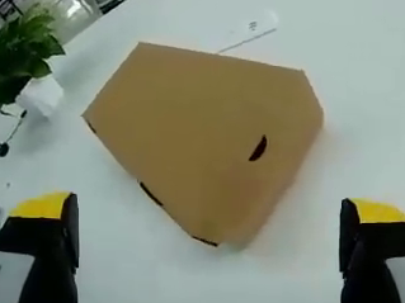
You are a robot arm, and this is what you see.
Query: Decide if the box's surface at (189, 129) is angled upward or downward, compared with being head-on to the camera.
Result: up
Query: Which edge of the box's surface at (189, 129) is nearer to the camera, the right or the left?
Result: right
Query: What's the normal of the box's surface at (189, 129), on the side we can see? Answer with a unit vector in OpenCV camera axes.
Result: x=-0.52, y=-0.44, z=-0.73
